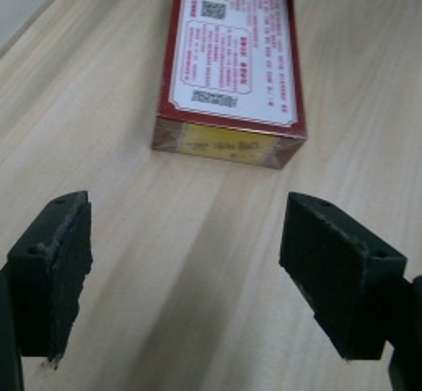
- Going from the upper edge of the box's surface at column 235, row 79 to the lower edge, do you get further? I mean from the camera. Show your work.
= Normal (right, down, forward): x=0.23, y=-0.41, z=-0.88
Result: No.
